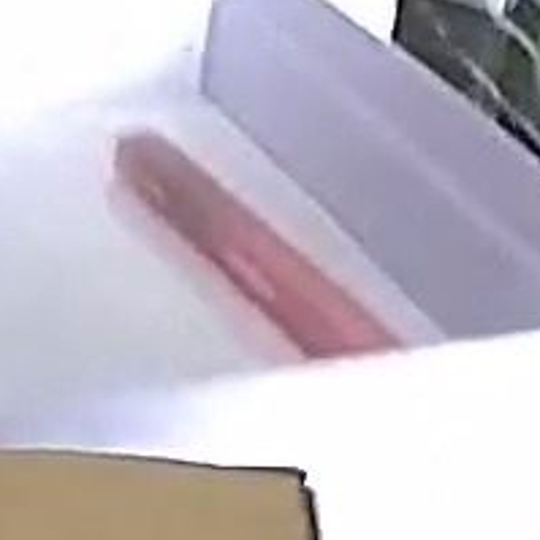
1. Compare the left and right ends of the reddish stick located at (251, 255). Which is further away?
left
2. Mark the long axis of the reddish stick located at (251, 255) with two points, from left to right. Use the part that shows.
(120, 142) and (381, 370)
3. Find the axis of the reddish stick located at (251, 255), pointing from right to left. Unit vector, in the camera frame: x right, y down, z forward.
[-0.56, -0.49, 0.67]
